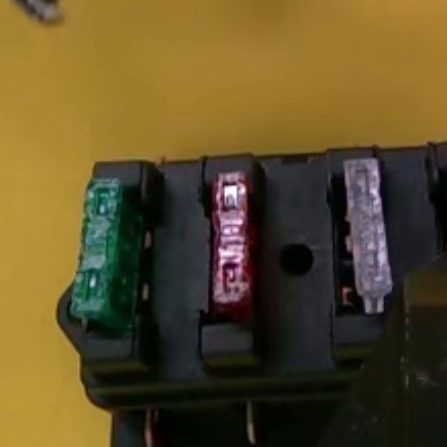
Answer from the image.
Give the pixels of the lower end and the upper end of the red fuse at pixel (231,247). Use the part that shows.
(233,322) and (230,172)
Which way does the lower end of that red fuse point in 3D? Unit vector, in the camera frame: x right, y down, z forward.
(0.01, 0.91, -0.42)
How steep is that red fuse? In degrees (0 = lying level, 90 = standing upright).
4 degrees
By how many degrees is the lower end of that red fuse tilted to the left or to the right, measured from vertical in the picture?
right by 1 degree
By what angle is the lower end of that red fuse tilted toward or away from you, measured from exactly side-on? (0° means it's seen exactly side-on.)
toward by 23 degrees
